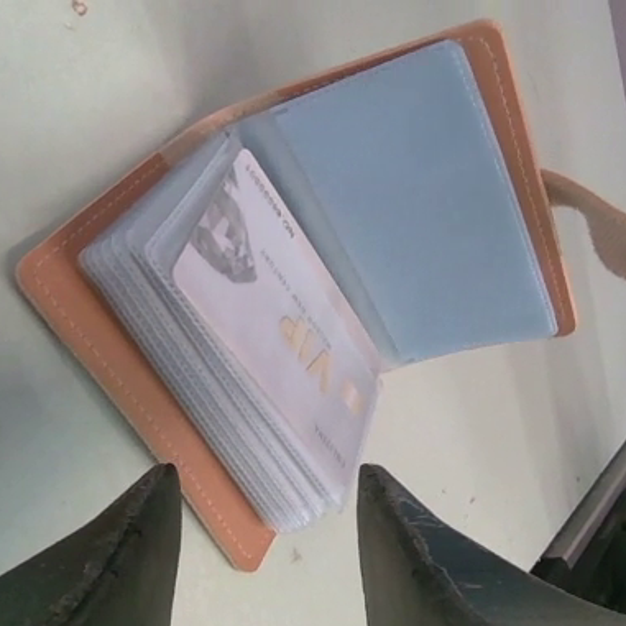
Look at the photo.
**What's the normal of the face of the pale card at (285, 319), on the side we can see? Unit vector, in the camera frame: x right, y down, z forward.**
x=0.83, y=-0.20, z=-0.52

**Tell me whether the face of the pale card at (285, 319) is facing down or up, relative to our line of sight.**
up

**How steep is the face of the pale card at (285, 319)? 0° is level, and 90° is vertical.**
7°

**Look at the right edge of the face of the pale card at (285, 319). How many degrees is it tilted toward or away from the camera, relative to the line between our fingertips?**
54° away from the camera

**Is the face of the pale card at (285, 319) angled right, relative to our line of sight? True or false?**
true

